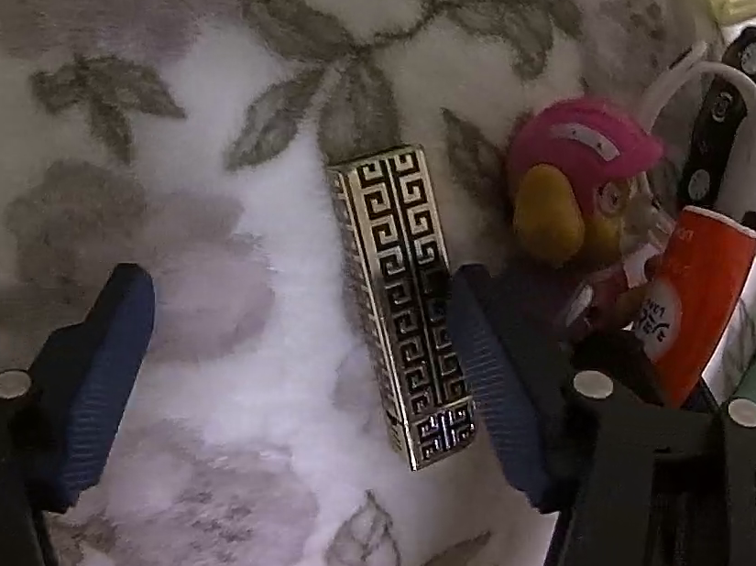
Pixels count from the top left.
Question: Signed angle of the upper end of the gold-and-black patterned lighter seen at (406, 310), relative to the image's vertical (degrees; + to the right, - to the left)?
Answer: -12

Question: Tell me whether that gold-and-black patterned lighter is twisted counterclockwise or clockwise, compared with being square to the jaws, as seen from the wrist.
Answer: Counterclockwise.

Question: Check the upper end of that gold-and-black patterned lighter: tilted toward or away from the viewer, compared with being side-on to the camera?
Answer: Toward the viewer.

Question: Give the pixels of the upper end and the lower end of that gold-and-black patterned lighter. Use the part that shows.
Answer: (371, 153) and (436, 466)

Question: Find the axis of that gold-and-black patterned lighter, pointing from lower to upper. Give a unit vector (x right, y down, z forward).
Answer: x=-0.21, y=-0.94, z=-0.26

